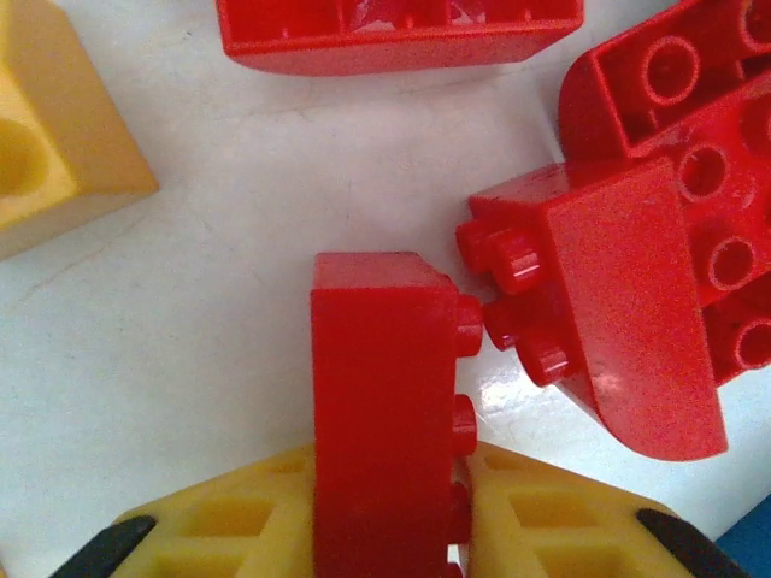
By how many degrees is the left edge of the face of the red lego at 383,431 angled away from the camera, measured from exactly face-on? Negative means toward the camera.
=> -5
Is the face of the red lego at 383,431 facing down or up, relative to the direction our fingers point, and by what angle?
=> Up by 12 deg
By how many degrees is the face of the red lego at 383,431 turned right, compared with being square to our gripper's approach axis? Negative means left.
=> 6
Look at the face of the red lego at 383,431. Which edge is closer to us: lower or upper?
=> The upper edge
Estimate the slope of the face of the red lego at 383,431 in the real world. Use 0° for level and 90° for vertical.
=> 3 deg
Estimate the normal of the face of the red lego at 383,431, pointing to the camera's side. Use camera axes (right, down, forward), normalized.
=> x=0.08, y=0.24, z=-0.97
